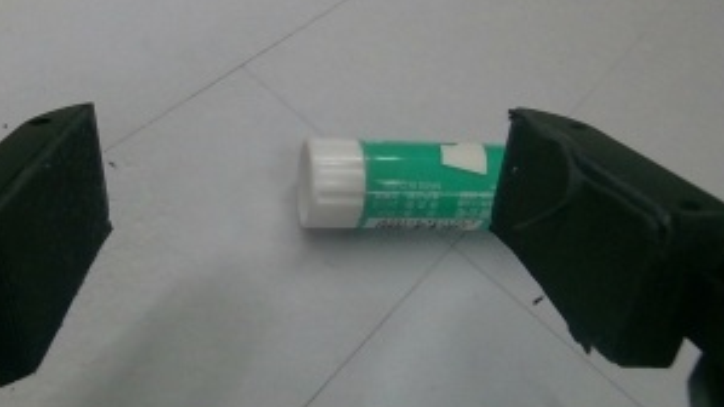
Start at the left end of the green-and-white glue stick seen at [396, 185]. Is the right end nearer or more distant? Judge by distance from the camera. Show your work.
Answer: Ends: right [502, 187]; left [298, 184]
Axis, left to right (right, down, forward): (0.97, 0.01, 0.24)
Result: more distant
